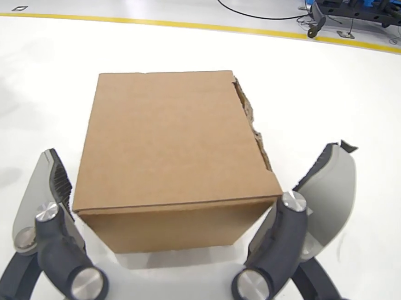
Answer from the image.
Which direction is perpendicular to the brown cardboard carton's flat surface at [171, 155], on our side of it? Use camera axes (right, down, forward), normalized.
x=0.09, y=-0.55, z=-0.83

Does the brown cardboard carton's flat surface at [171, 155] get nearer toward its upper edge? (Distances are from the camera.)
No

